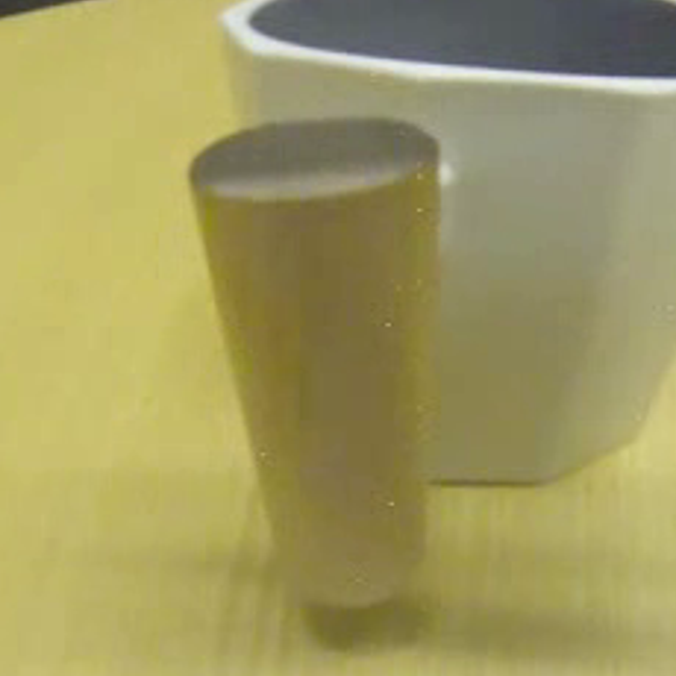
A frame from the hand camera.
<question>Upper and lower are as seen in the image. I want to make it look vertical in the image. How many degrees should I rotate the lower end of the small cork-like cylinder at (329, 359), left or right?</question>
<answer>Turn it 8 degrees left</answer>
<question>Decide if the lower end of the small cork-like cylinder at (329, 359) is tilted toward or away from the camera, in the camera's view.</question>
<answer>Away from the camera</answer>
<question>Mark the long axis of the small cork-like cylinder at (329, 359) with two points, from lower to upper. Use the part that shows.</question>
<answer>(363, 606) and (297, 120)</answer>
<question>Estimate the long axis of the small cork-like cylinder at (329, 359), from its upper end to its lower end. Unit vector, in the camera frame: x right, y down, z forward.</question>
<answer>(0.08, 0.77, 0.63)</answer>
